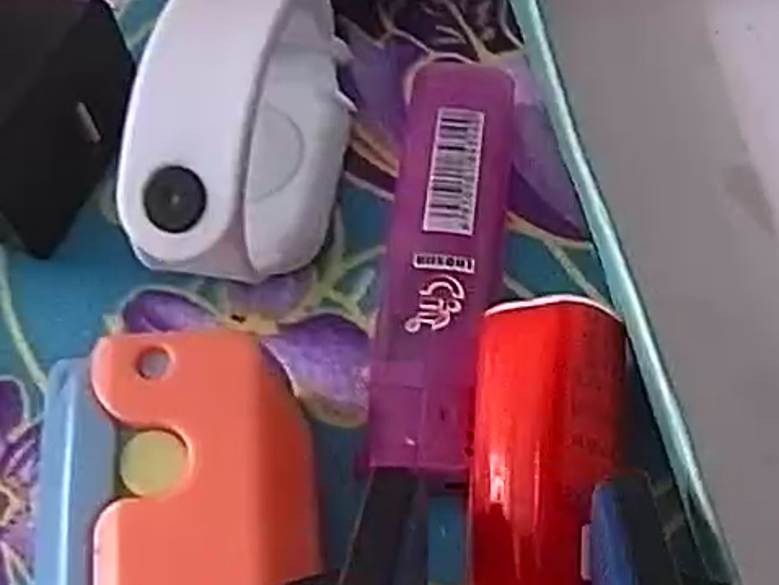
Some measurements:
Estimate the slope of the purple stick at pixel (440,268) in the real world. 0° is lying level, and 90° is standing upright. 2°
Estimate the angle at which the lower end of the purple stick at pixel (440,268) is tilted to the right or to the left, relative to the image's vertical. 9° left
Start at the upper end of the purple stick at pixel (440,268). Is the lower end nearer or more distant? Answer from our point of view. nearer
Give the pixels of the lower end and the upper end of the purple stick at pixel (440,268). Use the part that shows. (407,472) and (474,63)
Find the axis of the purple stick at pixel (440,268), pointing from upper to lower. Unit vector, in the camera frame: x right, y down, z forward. x=-0.16, y=0.87, z=-0.47
